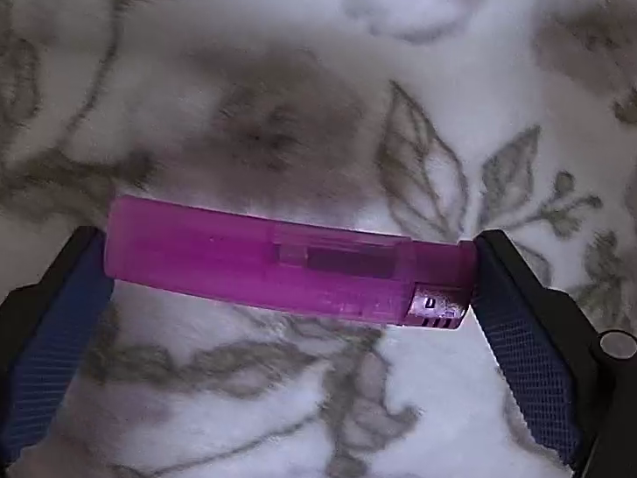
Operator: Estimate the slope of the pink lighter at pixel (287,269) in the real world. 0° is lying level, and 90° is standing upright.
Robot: 5°
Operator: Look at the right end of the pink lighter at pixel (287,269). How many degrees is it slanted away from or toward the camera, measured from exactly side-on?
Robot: 2° away
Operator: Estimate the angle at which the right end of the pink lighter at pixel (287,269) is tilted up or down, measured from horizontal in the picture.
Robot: 9° down
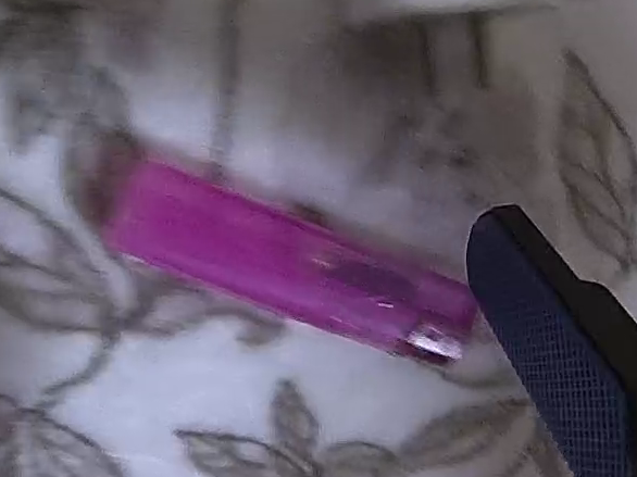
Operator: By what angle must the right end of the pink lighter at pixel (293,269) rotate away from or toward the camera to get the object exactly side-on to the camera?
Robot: turn it 16° toward the camera
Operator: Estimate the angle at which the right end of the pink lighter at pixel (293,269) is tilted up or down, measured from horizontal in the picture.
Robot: 22° down
